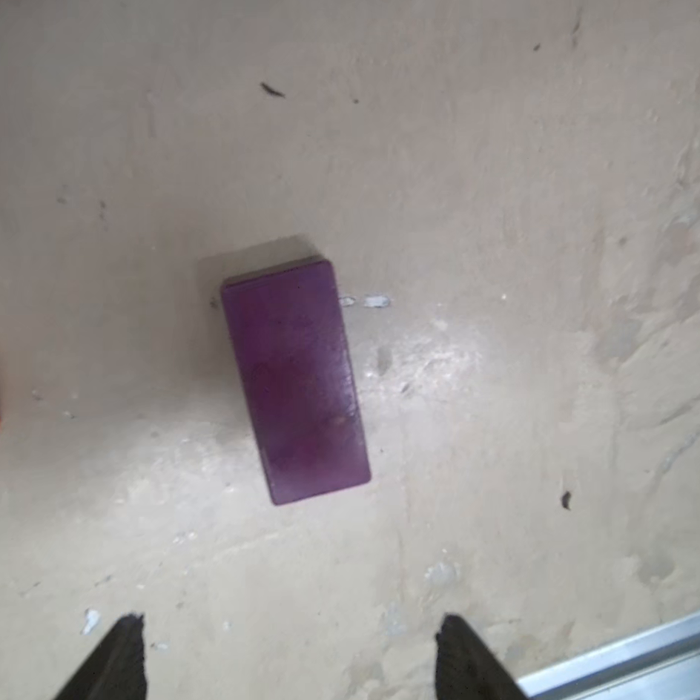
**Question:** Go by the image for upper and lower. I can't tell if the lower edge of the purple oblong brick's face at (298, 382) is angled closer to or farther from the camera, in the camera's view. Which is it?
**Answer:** Farther from the camera.

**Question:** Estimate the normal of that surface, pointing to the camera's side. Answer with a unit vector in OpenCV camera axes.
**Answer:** (0.17, 0.26, -0.95)

